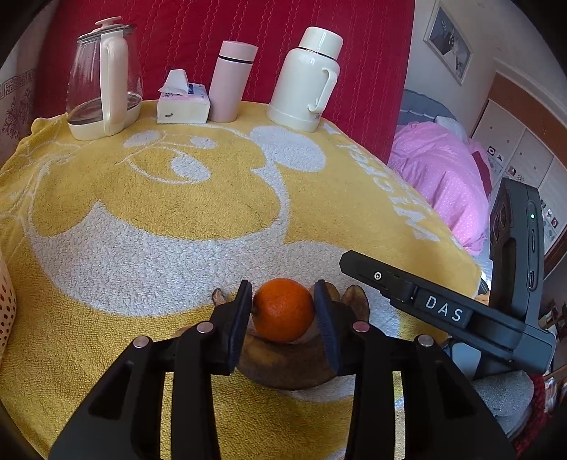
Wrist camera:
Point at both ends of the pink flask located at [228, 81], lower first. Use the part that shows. [221, 122] and [238, 41]
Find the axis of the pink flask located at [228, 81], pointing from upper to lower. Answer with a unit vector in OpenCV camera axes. [-0.28, 0.61, 0.74]
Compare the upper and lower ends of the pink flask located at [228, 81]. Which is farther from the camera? lower
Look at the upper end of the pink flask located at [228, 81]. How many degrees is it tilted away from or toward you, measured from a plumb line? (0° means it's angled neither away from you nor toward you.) 4 deg toward
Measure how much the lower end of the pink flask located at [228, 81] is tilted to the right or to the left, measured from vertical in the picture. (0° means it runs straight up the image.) 12 deg left
